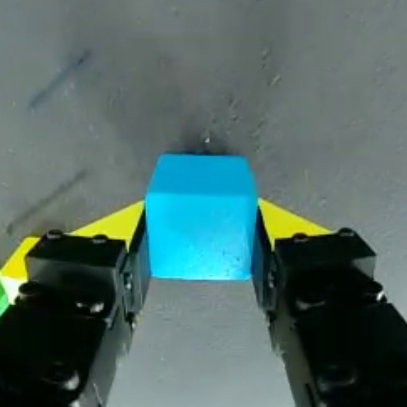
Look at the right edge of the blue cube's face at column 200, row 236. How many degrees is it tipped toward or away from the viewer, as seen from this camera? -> 3 degrees toward the viewer
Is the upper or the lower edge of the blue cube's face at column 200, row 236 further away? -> The lower edge
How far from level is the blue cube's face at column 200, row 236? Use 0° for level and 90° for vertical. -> 10 degrees
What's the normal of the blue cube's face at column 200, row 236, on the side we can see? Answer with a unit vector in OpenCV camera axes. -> x=-0.05, y=0.34, z=-0.94
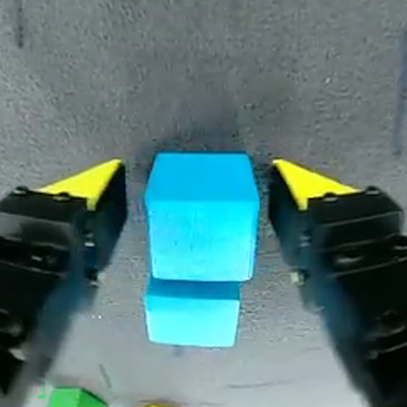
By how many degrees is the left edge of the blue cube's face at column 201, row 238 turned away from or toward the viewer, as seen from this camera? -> 2 degrees away from the viewer
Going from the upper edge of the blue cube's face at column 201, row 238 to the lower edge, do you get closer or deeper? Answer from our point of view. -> Deeper
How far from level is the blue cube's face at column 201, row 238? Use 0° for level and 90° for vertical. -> 1 degree
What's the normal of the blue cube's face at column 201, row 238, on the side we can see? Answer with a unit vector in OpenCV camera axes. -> x=-0.02, y=0.53, z=-0.85
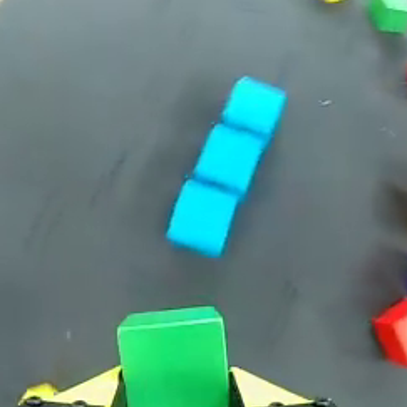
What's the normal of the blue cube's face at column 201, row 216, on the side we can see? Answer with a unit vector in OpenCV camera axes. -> x=-0.02, y=-0.28, z=-0.96
